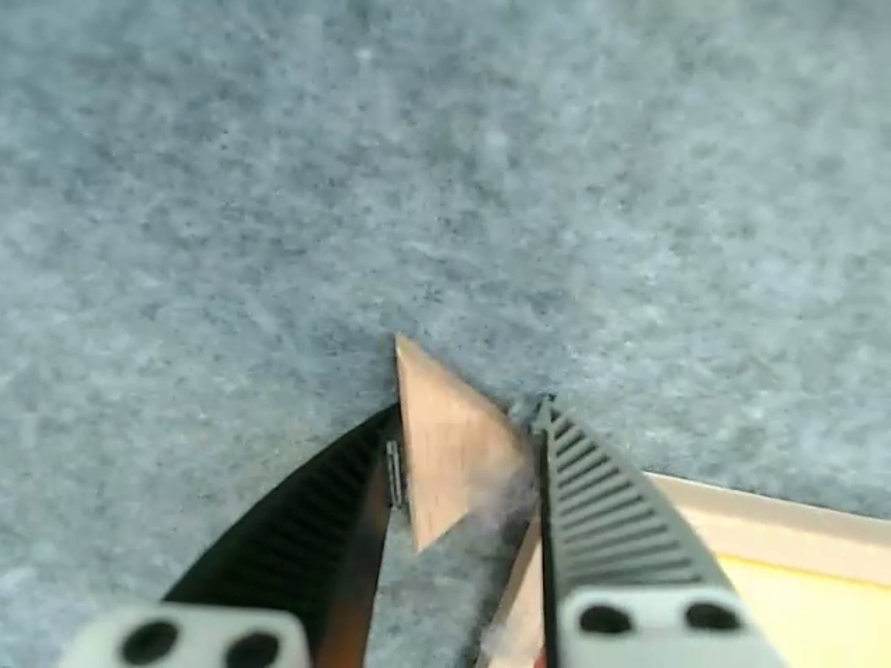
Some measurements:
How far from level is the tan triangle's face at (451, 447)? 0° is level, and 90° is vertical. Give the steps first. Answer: Normal (right, down, forward): [0.02, 0.50, -0.86]
Up: [-0.07, 0.51, -0.86]
Result: 5 degrees
